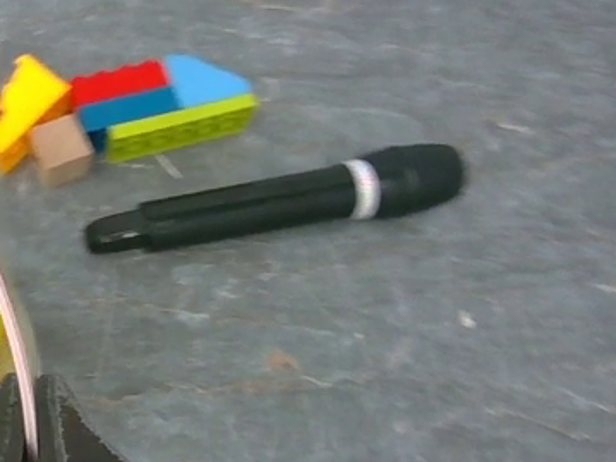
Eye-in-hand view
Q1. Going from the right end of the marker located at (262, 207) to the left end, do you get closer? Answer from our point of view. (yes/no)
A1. Yes.

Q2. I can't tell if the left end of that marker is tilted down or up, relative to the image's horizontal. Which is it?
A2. Down.

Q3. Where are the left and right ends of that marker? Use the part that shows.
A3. (85, 239) and (464, 170)

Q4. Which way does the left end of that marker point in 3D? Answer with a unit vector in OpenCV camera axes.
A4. (-0.92, 0.16, -0.36)

